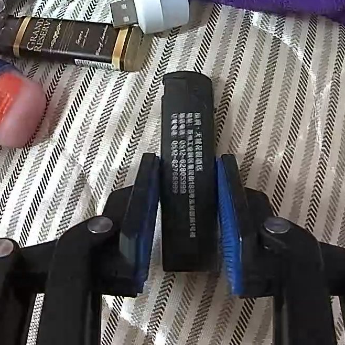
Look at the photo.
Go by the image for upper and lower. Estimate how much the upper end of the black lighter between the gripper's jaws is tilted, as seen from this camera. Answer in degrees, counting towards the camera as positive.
-8
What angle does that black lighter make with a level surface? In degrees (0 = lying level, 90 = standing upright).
1°
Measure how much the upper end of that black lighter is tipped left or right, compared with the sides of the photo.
Left by 2°
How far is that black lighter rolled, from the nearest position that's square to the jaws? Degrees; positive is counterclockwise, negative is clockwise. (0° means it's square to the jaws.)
3
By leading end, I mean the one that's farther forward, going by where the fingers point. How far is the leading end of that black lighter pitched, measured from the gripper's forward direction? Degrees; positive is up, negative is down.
52
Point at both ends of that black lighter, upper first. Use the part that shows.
(184, 71) and (193, 271)
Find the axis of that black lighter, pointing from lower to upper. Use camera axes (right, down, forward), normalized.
[-0.03, -0.99, 0.13]
